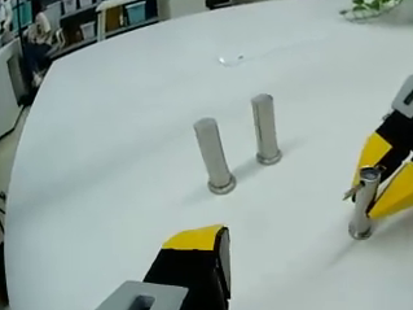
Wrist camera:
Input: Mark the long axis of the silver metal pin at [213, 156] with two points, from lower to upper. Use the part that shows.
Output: [225, 193] and [203, 118]
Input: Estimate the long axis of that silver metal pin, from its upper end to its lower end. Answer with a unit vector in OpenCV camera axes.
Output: [0.24, 0.78, 0.57]
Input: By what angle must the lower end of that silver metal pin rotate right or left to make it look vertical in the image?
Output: Turn it left by 16°
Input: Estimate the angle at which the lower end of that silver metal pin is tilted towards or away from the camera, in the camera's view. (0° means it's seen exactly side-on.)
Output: Away by 36°
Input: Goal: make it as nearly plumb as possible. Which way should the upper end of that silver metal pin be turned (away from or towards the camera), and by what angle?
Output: Turn it towards the camera by 2°
